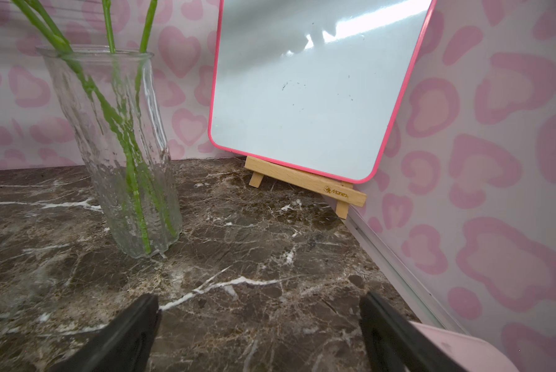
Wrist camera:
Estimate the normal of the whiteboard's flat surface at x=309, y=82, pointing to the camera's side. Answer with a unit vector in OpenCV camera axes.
[-0.18, 0.25, -0.95]
